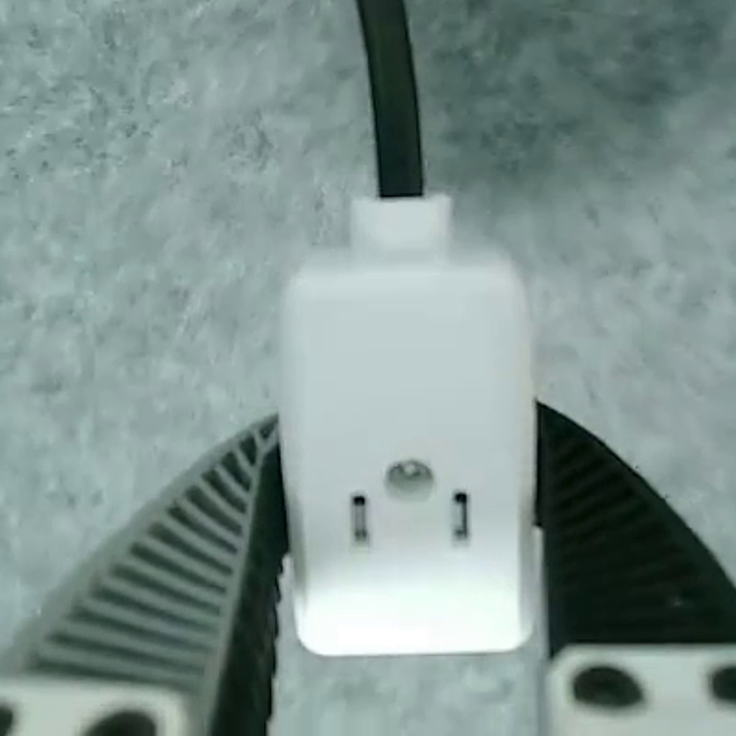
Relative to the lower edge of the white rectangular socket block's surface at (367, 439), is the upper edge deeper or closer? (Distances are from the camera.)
closer
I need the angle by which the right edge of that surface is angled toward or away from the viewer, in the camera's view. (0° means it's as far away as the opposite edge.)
6 deg toward the viewer
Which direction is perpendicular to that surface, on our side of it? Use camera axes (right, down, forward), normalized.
(-0.10, 0.27, -0.96)
